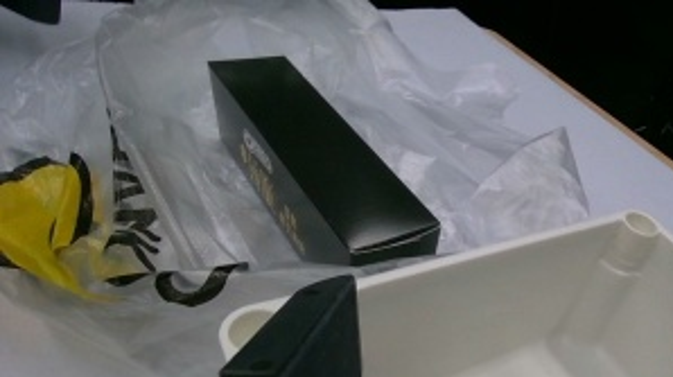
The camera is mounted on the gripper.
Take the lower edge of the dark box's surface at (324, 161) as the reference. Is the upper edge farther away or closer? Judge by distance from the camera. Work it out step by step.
Normal (right, down, forward): (0.02, -0.79, -0.62)
Result: Farther away.
